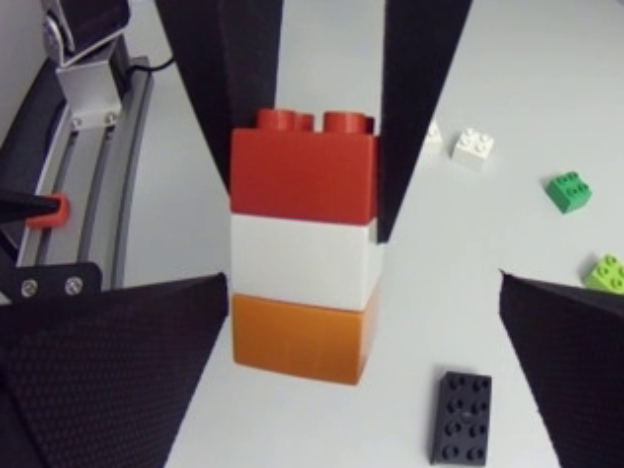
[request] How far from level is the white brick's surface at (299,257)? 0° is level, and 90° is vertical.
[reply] 49°
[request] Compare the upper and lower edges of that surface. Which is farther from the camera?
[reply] Lower
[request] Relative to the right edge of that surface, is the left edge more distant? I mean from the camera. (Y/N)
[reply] Y
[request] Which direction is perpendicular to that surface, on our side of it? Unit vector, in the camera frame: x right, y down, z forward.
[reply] x=-0.26, y=0.22, z=-0.94
